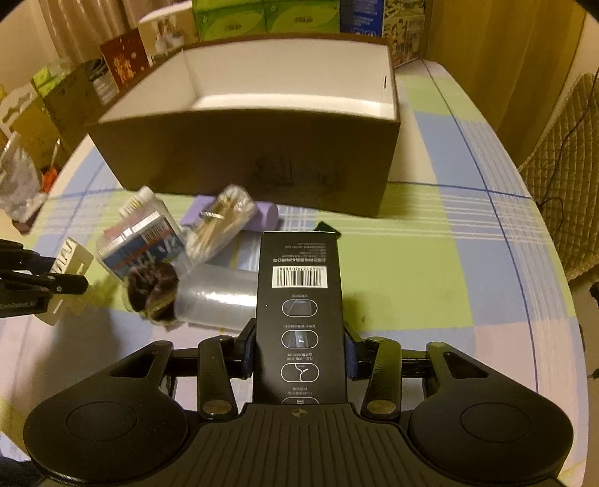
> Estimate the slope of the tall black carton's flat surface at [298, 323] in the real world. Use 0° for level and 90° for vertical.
2°.
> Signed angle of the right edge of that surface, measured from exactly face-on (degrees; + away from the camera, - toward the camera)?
-2
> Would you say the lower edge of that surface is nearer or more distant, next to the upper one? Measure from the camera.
Nearer.
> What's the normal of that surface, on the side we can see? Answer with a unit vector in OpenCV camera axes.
[-0.03, -0.55, -0.83]
